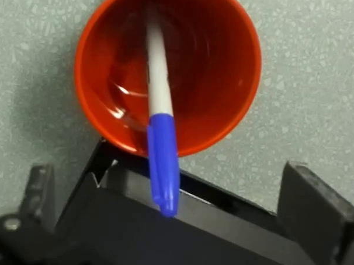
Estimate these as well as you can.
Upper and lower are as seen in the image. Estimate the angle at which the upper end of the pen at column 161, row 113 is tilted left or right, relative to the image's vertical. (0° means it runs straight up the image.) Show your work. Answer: Ends: upper column 154, row 9; lower column 167, row 216
Result: 3° left
